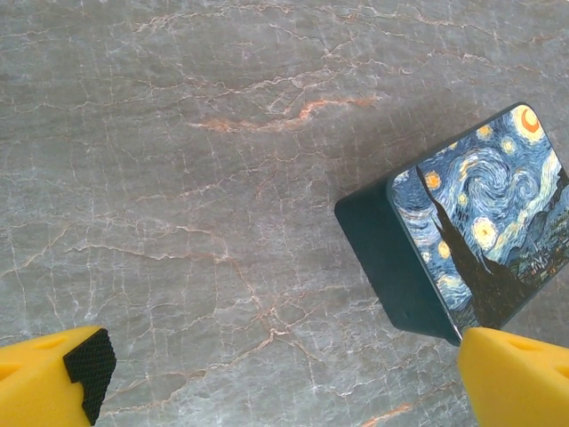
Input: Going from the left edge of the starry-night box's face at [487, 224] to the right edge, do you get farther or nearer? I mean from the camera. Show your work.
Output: Normal (right, down, forward): x=0.35, y=-0.16, z=-0.92
Result: Farther
